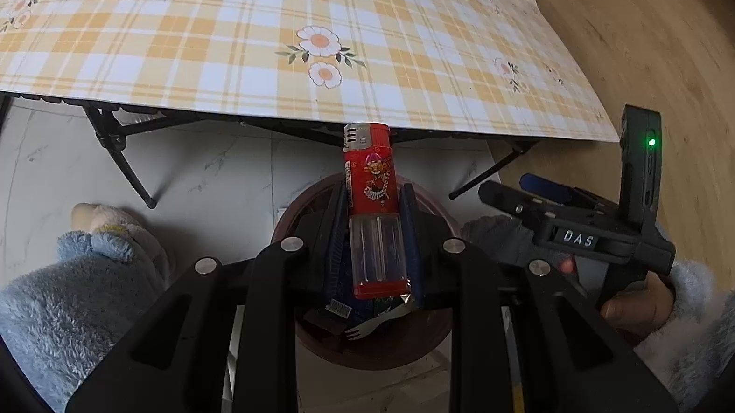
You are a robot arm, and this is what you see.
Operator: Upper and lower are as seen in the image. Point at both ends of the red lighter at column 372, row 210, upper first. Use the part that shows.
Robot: column 363, row 122 and column 382, row 297
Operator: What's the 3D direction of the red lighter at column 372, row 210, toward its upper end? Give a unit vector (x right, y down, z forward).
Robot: x=-0.09, y=-0.96, z=0.27
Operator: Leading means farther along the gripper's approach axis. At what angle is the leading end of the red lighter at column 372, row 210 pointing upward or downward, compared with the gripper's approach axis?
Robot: upward by 41°
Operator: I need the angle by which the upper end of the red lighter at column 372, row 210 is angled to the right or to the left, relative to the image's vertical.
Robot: to the left by 6°
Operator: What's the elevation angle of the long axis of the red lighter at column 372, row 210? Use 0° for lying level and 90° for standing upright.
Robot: 0°
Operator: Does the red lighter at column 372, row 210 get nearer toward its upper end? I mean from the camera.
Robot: no
